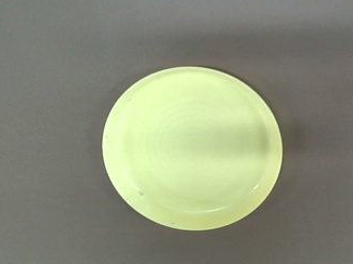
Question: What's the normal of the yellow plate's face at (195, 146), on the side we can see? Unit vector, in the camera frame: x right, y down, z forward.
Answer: (-0.15, 0.34, -0.93)

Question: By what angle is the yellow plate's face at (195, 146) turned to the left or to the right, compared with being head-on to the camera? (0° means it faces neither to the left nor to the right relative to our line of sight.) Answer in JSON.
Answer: {"direction": "left", "degrees": 7}

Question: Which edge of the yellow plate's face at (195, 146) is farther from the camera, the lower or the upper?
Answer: Lower.

